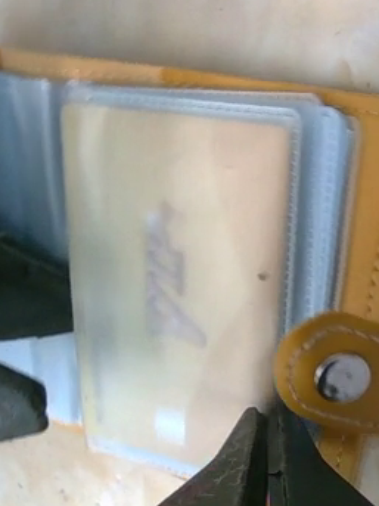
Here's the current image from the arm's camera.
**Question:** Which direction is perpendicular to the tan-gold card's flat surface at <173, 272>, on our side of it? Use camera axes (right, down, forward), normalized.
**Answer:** x=-0.47, y=0.24, z=-0.85

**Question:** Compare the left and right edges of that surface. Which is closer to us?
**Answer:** Right.

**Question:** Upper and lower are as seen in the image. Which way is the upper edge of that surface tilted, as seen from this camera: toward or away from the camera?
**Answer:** Toward.

